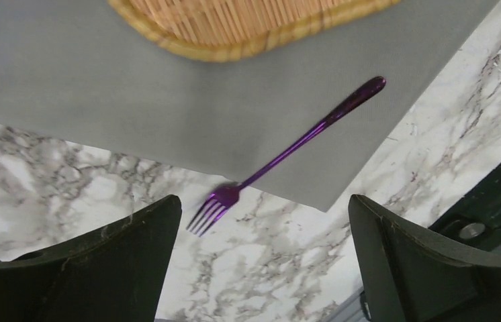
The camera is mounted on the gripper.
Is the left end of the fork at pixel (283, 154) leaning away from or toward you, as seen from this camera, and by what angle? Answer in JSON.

{"direction": "away", "degrees": 27}

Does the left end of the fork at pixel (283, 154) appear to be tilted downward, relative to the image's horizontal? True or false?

True

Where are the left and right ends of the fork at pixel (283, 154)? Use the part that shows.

(186, 228) and (383, 78)

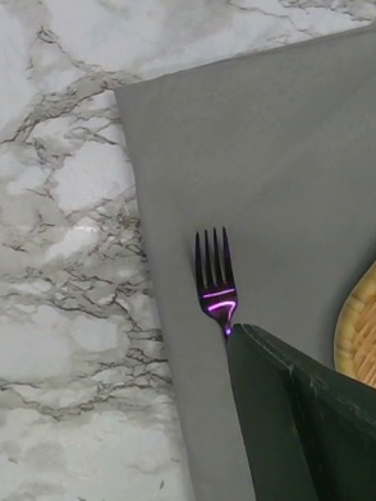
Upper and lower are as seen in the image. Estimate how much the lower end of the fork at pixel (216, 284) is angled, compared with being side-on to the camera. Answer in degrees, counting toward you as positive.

-10

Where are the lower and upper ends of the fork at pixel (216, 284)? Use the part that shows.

(226, 338) and (205, 230)

